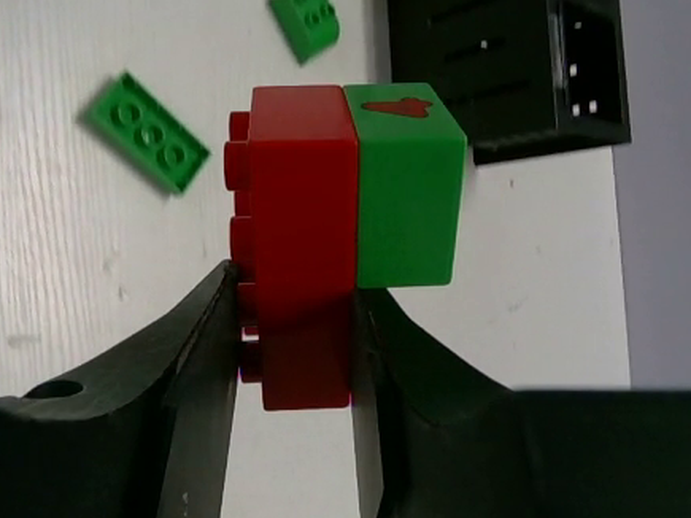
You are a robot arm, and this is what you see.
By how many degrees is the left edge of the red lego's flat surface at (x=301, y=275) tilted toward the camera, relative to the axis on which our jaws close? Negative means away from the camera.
2

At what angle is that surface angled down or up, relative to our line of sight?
35° down

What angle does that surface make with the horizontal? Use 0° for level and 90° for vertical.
50°

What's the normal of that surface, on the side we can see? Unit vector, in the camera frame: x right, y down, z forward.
(0.07, 0.55, -0.84)

